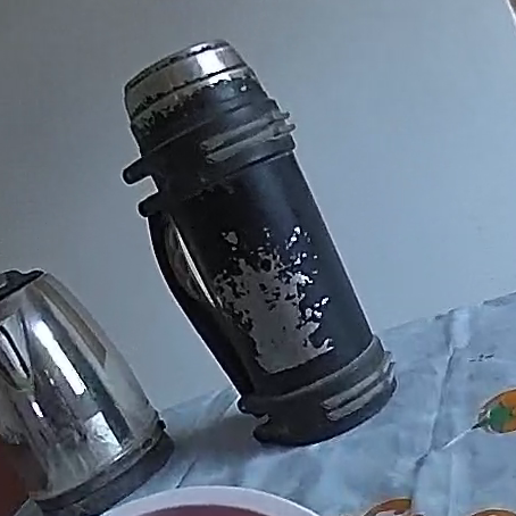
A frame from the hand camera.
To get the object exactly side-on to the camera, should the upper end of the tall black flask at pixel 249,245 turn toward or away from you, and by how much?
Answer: turn it 5° away from me
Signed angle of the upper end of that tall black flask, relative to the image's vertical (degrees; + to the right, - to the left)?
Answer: -22
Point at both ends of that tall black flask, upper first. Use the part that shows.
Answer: 171,54 and 329,440
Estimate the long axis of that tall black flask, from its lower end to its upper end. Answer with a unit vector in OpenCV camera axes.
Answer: x=-0.38, y=-0.92, z=-0.10
